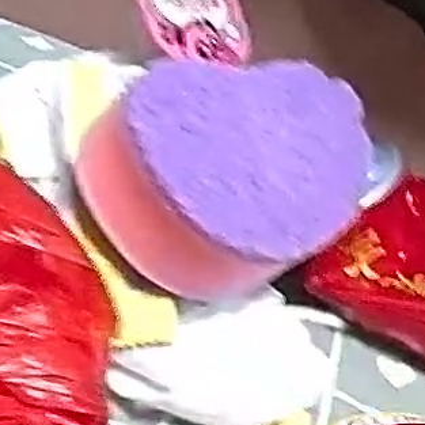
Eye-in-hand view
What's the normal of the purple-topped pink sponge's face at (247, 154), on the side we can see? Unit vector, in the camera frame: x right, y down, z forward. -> (0.60, -0.45, -0.66)
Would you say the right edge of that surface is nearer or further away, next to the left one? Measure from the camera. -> Further away
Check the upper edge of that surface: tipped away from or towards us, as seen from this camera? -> Away
